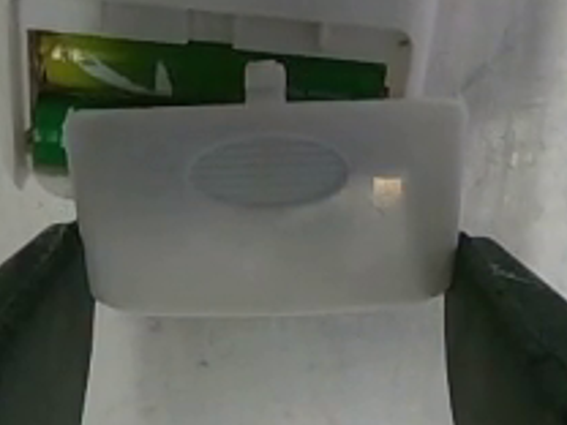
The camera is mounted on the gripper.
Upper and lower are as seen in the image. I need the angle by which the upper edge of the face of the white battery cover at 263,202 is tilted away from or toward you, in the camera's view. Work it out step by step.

Normal (right, down, forward): [0.02, 0.51, -0.86]
Result: 30° toward

